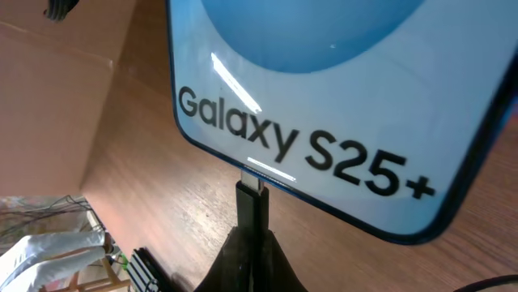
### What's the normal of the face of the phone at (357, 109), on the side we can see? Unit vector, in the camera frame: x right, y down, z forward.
[-0.61, 0.25, -0.75]

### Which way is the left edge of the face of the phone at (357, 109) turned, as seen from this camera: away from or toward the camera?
Away

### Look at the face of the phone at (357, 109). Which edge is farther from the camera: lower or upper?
Lower

